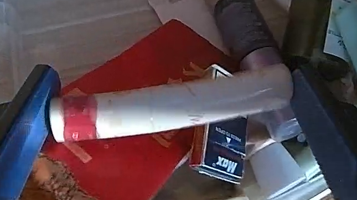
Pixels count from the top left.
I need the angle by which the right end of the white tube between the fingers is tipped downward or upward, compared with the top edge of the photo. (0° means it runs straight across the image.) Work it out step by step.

Ends: right (292,80); left (49,123)
Result: 10° up

